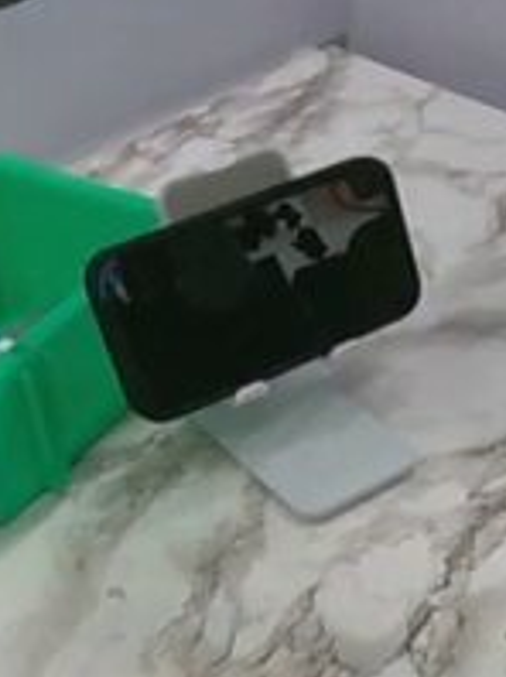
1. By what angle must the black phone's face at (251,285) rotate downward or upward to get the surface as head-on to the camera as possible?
Turn it 4° upward
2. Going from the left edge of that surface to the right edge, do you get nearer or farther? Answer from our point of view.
Farther
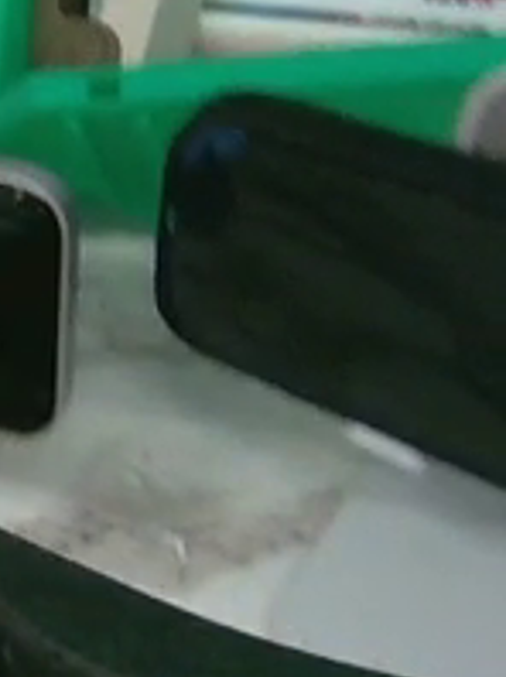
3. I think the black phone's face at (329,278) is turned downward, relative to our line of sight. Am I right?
Yep
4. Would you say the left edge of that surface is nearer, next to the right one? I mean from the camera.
Nope
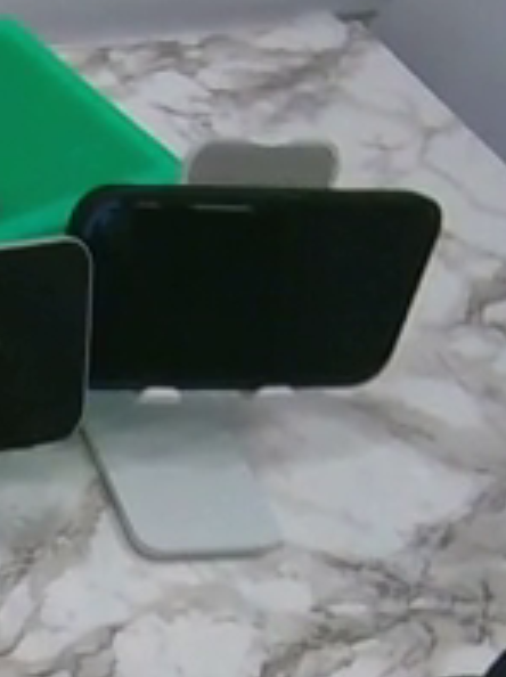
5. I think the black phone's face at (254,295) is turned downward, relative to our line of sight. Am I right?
Yep
